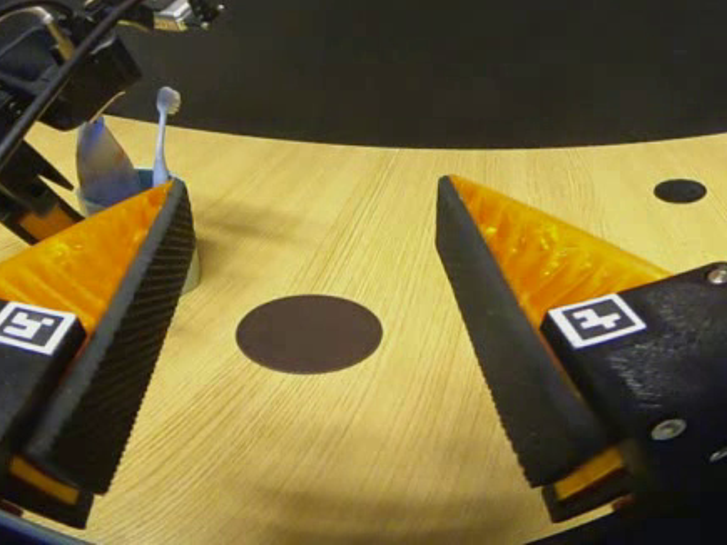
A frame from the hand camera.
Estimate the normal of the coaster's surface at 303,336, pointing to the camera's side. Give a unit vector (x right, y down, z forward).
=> x=-0.01, y=-0.74, z=-0.67
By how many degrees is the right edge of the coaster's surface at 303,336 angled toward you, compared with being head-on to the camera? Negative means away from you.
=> 4
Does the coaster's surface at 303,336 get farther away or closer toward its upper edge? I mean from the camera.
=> Farther away.
